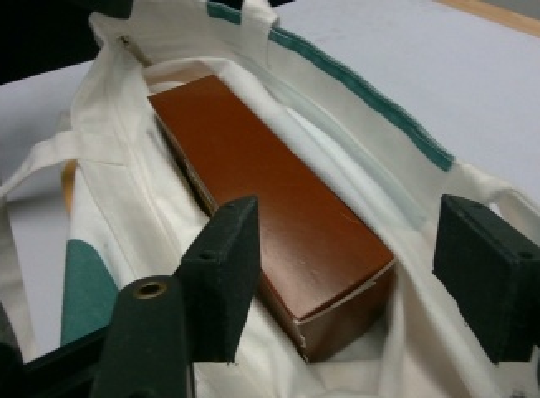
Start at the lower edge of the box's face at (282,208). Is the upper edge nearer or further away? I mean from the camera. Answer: Further away.
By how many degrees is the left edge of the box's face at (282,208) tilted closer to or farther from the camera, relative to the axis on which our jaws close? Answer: Farther from the camera by 4 degrees.
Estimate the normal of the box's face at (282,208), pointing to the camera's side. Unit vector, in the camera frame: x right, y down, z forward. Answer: x=-0.17, y=-0.66, z=-0.73
